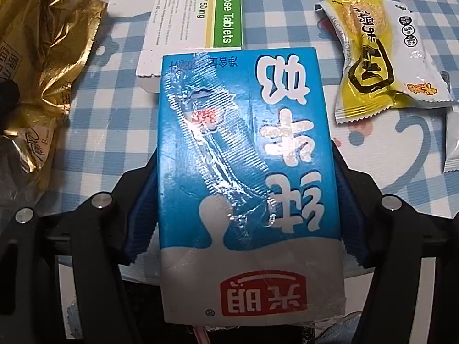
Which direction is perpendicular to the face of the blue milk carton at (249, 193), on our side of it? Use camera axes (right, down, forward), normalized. (-0.11, -0.14, -0.98)
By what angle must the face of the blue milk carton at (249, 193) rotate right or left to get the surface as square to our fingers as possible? Turn it 4° right.
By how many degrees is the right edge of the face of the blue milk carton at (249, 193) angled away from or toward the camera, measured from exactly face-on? 3° toward.
